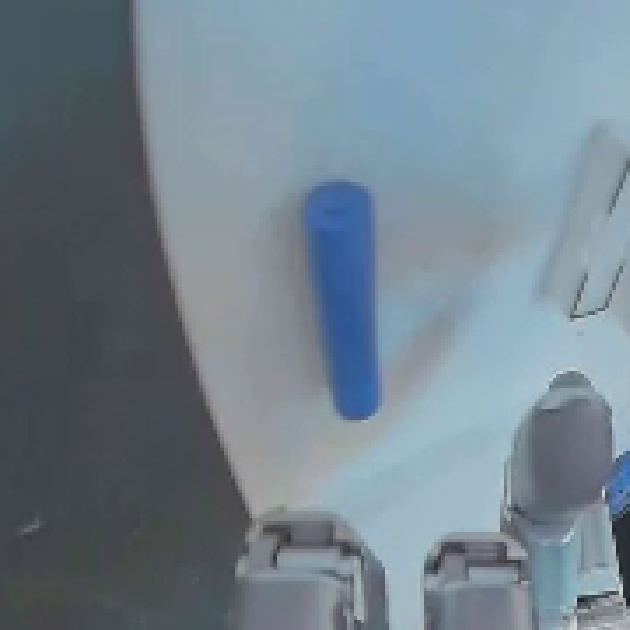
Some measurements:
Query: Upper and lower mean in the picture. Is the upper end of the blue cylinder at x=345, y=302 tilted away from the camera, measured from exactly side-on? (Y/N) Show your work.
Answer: Ends: upper x=335, y=181; lower x=362, y=420
Axis, lower to upper (right, down, forward): x=-0.18, y=-0.73, z=-0.66
Result: N
